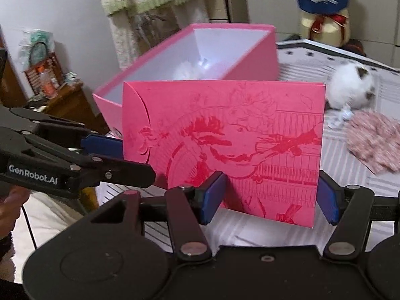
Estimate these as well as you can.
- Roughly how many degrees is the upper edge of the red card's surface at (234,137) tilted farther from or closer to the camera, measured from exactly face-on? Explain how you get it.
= Normal (right, down, forward): (-0.58, 0.17, -0.79)
Result: Closer to the camera by 8 deg.
